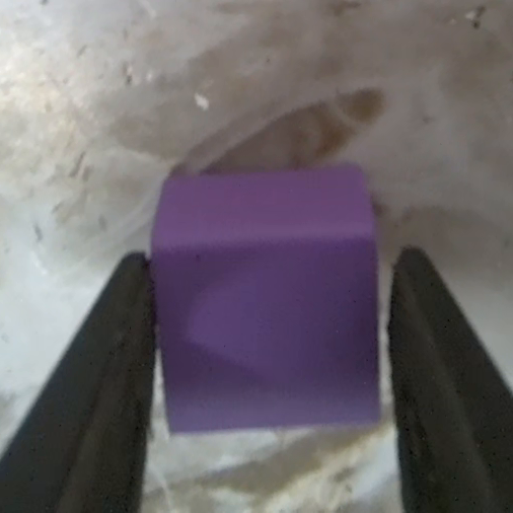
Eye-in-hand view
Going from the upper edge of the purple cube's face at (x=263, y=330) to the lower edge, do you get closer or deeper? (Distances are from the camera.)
Deeper.
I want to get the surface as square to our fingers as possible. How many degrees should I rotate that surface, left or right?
0 degrees.
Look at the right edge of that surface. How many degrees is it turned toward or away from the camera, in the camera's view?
0 degrees.
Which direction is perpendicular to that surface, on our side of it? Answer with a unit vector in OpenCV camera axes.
x=-0.01, y=0.52, z=-0.85
